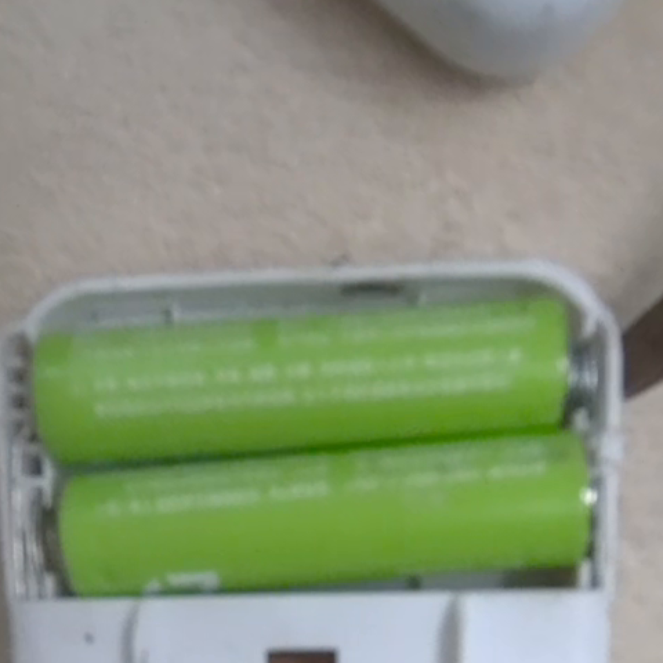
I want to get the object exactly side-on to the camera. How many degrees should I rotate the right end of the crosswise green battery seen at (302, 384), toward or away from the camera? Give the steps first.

Ends: right (573, 359); left (33, 410)
Axis, left to right (right, down, forward): [1.00, -0.08, -0.03]
Result: turn it away from the camera by 4°

